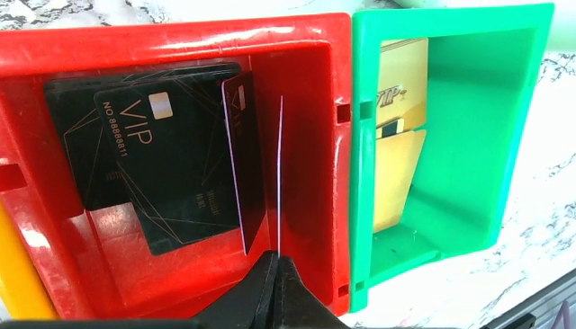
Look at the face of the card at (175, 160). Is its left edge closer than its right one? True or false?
true

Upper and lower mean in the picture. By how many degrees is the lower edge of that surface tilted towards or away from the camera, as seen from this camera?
15° away

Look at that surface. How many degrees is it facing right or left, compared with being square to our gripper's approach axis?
30° right

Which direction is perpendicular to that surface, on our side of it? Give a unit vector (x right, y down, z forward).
(0.45, 0.26, -0.85)

